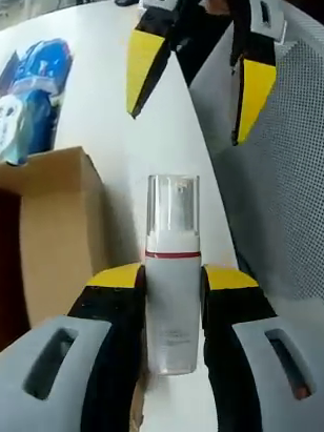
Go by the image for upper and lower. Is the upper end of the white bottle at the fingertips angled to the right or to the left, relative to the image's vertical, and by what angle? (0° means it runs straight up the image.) Left by 1 degree.
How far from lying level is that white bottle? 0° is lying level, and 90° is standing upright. 11 degrees.
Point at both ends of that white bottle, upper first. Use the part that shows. column 171, row 175 and column 174, row 374
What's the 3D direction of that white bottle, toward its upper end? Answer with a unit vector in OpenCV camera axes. (-0.01, -1.00, 0.05)
